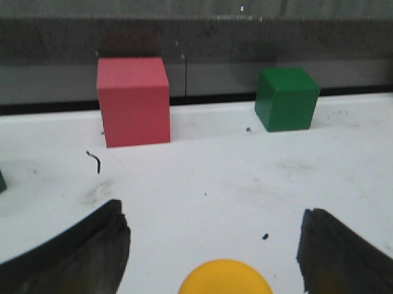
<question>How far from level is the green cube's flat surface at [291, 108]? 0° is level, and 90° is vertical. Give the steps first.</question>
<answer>Normal (right, down, forward): [0.12, 0.58, -0.80]
Up: [0.03, -0.81, -0.59]
Result: 90 degrees</answer>
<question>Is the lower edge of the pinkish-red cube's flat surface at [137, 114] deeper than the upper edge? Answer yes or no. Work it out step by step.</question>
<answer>Normal (right, down, forward): [0.18, 0.61, -0.78]
Result: yes</answer>
